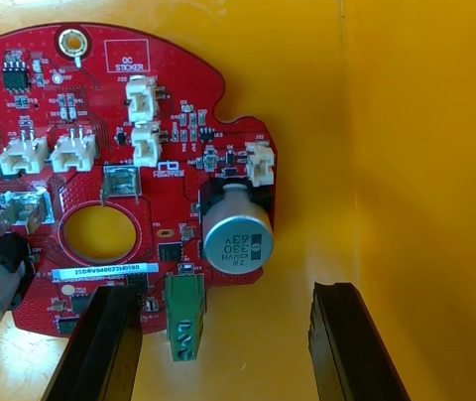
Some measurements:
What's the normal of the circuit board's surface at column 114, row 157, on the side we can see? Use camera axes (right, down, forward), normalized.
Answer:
(0.11, 0.54, -0.83)
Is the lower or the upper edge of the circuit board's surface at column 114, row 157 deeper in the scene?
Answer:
the lower edge
